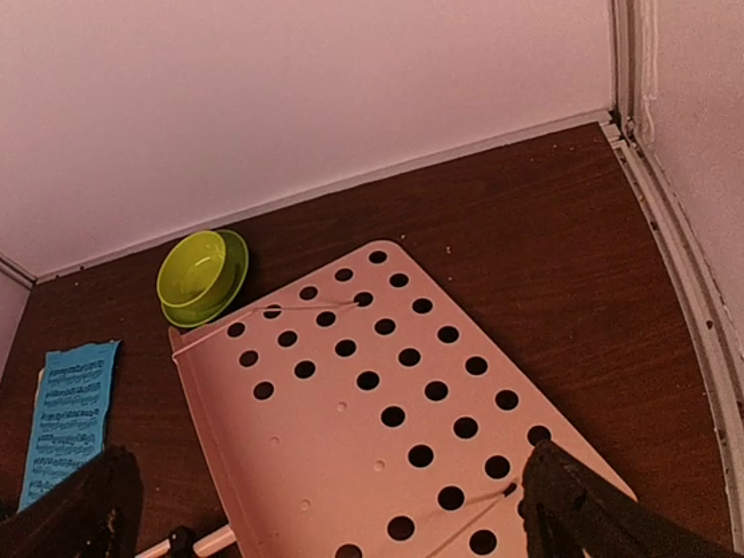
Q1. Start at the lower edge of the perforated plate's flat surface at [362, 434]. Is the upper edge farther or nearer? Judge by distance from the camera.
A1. farther

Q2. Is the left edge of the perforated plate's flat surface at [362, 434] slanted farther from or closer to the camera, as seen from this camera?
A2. farther

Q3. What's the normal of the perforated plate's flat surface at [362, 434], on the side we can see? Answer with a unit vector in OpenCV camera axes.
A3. x=-0.13, y=-0.68, z=-0.72

